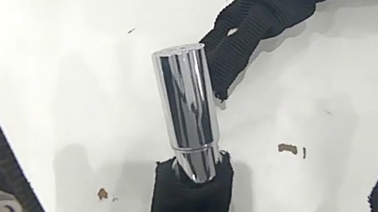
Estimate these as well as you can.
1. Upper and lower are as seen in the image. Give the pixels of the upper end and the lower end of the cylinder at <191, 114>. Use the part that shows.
<179, 46> and <203, 182>
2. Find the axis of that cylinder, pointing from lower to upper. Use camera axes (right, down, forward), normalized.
x=-0.17, y=-0.97, z=-0.18
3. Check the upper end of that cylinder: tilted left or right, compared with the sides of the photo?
left
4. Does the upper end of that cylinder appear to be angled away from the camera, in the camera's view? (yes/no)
no
